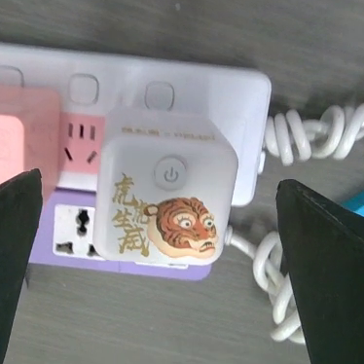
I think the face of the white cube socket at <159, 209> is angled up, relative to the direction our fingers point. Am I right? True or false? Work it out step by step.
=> Normal (right, down, forward): [0.09, 0.32, -0.94]
Fingers: [-0.02, -0.84, 0.55]
Result: True.
